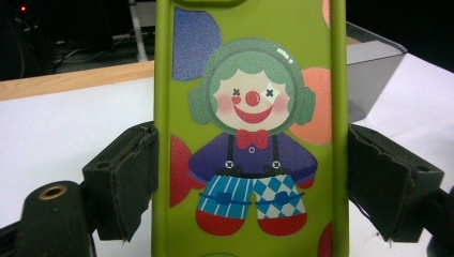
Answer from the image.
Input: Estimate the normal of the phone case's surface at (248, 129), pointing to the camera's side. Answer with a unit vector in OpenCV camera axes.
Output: x=-0.03, y=-0.08, z=-1.00
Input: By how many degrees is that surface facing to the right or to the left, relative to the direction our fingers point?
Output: left by 2°
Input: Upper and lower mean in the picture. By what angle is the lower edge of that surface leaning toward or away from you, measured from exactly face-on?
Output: toward by 5°
